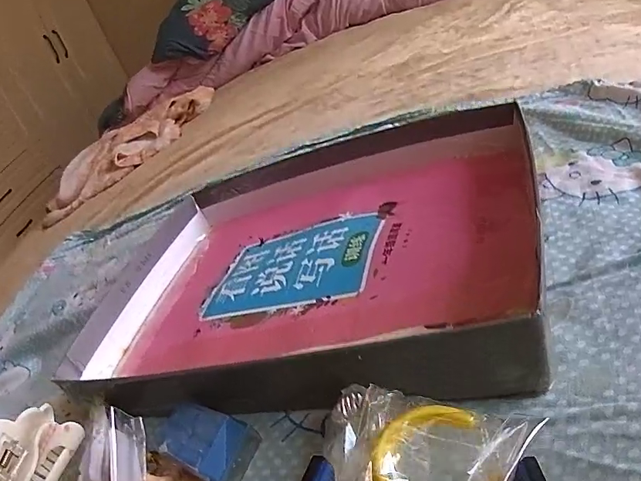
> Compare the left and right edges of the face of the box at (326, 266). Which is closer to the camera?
right
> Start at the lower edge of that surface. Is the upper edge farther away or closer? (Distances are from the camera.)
farther away
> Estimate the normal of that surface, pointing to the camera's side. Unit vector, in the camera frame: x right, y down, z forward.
(-0.42, -0.78, -0.46)
